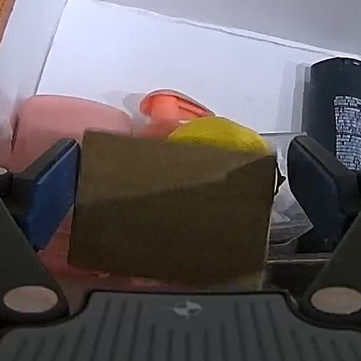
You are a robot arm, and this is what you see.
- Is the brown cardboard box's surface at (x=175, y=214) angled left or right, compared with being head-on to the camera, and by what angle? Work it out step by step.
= Normal (right, down, forward): x=-0.01, y=0.23, z=-0.97
Result: Left by 1 degree.
